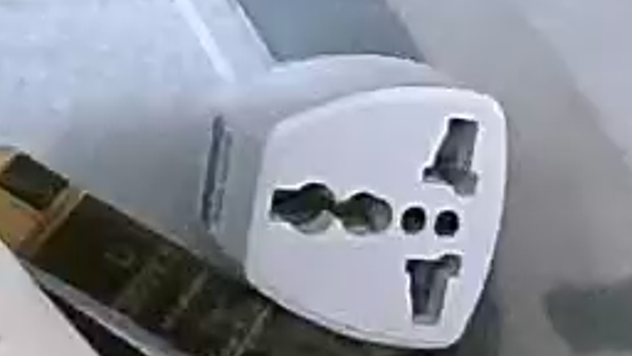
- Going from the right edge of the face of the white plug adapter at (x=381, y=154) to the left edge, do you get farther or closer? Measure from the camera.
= Closer
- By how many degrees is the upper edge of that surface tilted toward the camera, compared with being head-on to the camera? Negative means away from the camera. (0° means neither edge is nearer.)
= 9
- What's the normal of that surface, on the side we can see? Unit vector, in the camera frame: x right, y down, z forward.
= x=0.23, y=0.16, z=-0.96
